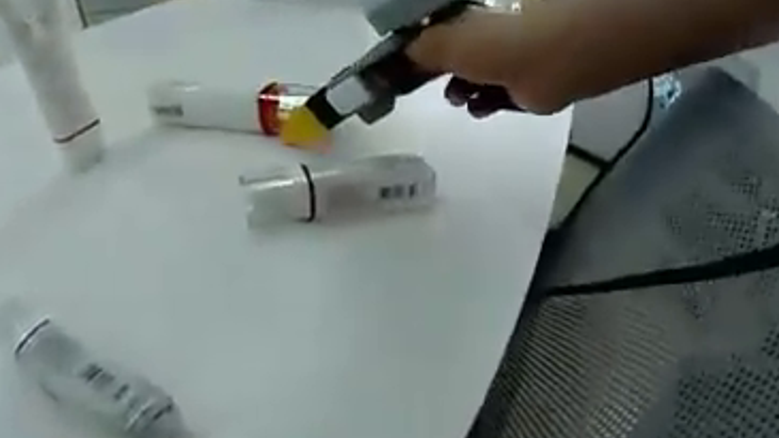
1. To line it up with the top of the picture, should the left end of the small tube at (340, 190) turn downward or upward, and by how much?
Turn it up by 9°.
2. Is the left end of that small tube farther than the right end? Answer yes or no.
No.
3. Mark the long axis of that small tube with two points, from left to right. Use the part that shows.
(246, 207) and (434, 177)
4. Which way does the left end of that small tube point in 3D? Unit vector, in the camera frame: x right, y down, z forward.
(-0.92, 0.16, -0.35)
